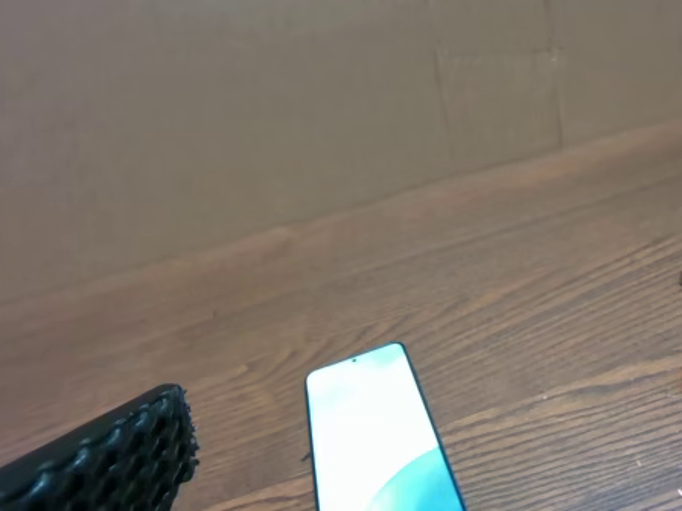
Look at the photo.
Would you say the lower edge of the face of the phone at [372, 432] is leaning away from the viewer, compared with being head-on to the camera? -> no
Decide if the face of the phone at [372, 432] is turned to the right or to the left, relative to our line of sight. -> left
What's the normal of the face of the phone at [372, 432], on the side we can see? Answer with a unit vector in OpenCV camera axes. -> x=-0.31, y=-0.82, z=-0.49
